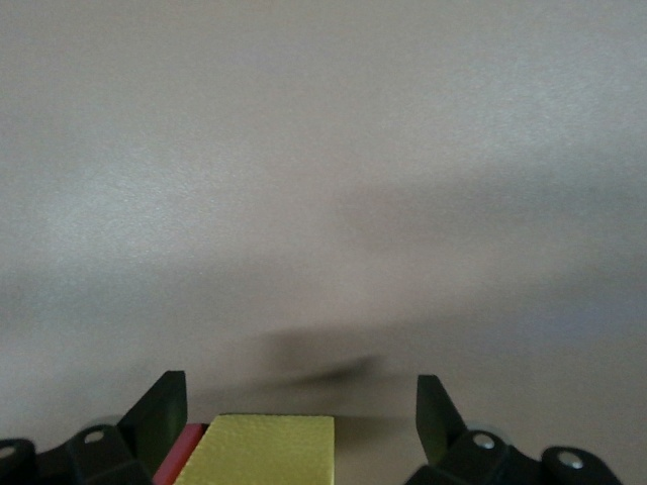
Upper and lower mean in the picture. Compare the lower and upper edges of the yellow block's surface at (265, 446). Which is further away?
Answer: Upper
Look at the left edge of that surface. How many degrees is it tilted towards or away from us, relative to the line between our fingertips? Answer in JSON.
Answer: {"direction": "away", "degrees": 1}
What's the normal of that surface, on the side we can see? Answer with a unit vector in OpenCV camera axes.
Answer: [-0.03, -0.99, -0.13]
